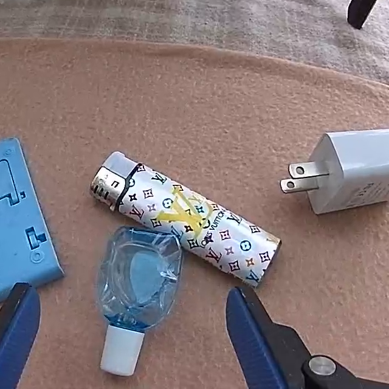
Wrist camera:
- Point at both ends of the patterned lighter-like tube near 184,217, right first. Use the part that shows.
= 270,264 and 98,170
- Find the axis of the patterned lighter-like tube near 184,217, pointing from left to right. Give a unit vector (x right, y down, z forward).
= [0.87, 0.46, -0.18]
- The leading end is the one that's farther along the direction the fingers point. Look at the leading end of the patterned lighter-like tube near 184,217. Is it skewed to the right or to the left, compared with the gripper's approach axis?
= Left
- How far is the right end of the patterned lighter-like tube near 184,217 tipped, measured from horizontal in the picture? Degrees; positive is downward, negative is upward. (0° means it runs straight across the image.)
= 29
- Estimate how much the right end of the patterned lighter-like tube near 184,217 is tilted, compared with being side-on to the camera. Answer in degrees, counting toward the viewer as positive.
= 11
